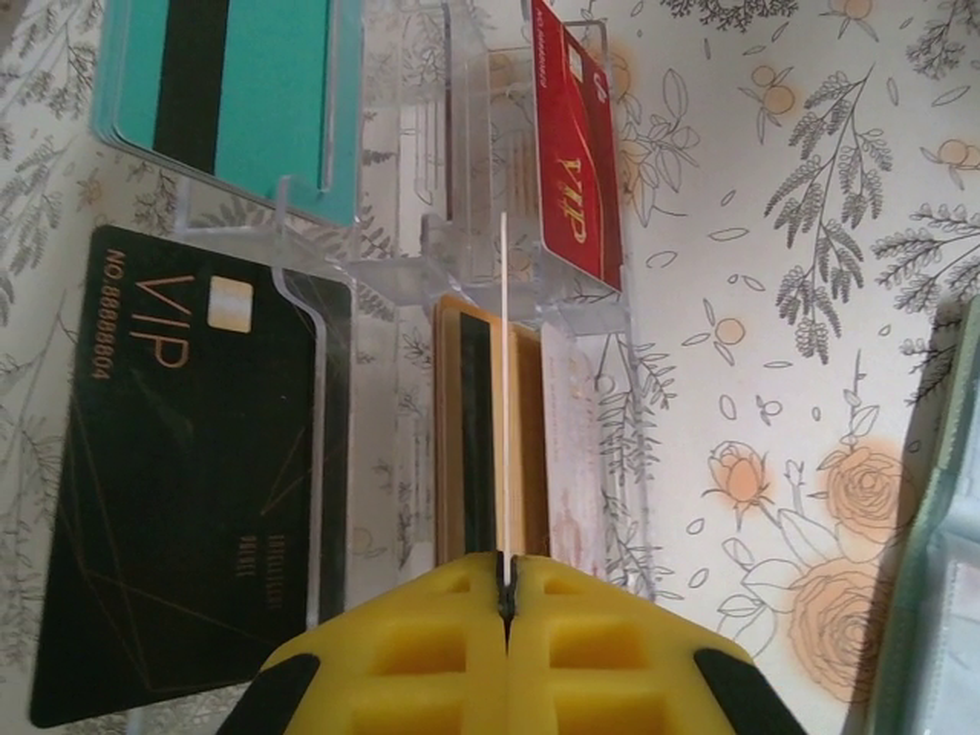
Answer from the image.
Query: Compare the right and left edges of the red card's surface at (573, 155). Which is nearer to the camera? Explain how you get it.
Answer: Normal (right, down, forward): (0.77, -0.14, -0.62)
Result: left
